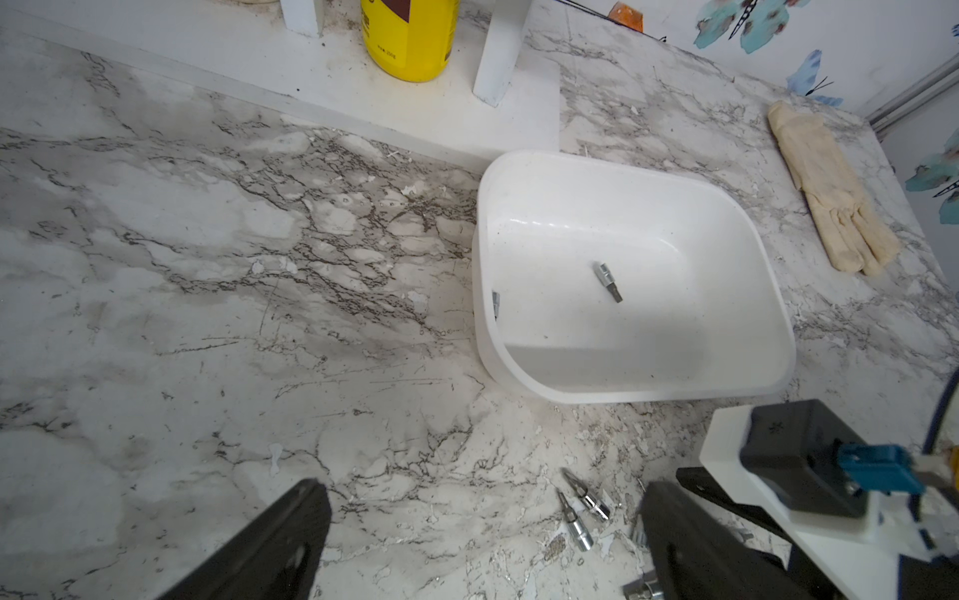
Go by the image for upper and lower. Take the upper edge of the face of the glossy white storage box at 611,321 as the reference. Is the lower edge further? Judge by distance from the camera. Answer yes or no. no
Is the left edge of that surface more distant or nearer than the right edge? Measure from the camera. nearer
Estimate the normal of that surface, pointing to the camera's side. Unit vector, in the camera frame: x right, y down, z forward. [0.27, -0.34, -0.90]
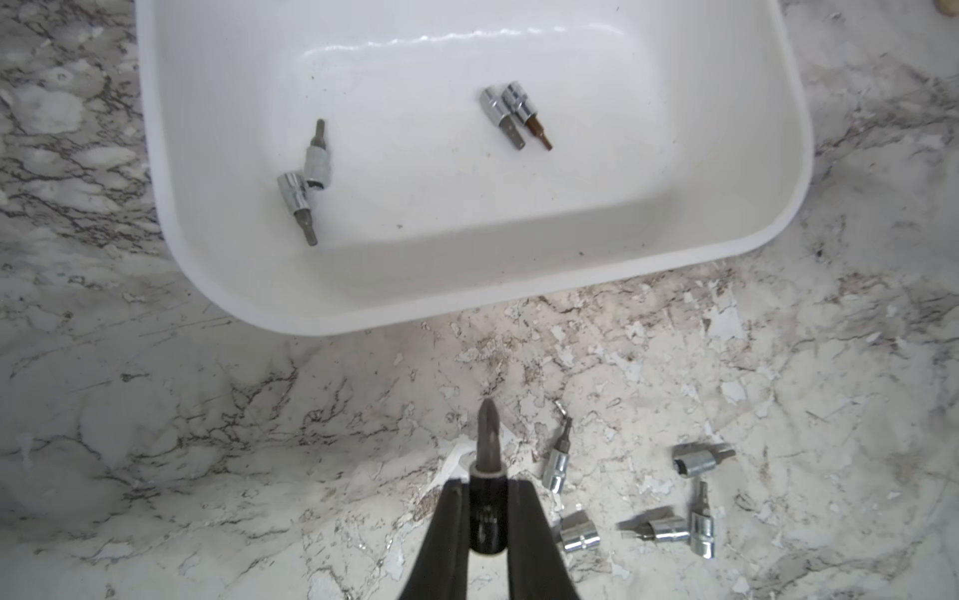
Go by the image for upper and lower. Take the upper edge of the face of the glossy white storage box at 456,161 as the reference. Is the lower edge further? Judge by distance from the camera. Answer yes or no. no
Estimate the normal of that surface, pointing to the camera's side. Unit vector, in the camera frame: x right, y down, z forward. [0.11, -0.11, -0.99]
